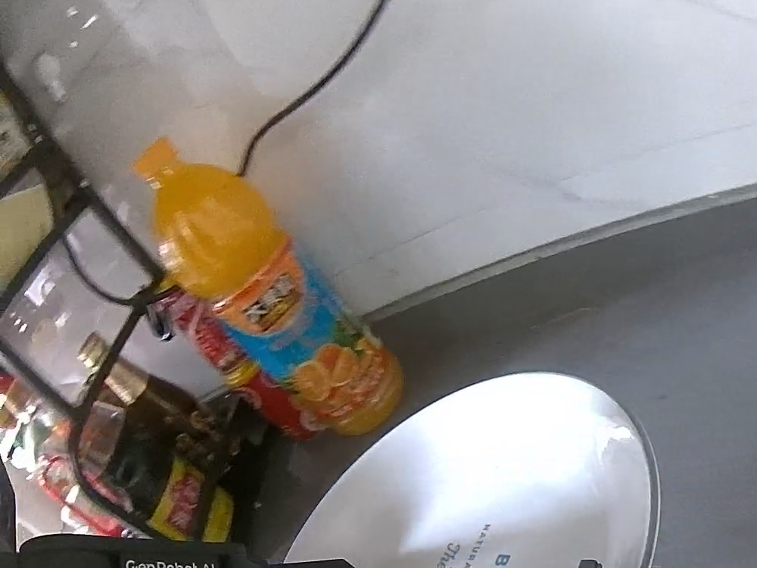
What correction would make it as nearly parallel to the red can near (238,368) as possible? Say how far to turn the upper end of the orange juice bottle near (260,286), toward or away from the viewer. Turn it 3 deg away from the viewer.
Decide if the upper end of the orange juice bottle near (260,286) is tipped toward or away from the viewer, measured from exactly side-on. Toward.
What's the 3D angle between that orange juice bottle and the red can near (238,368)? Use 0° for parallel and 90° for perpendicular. 4 deg.
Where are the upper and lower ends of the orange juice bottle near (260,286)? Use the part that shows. (146,151) and (387,417)
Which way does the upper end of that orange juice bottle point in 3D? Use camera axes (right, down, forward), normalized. [-0.60, -0.72, -0.35]
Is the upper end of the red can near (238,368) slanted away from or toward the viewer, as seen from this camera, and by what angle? 14 deg toward.
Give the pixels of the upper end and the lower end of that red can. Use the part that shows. (169,292) and (313,441)
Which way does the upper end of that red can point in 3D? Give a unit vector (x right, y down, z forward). [-0.60, -0.75, -0.29]
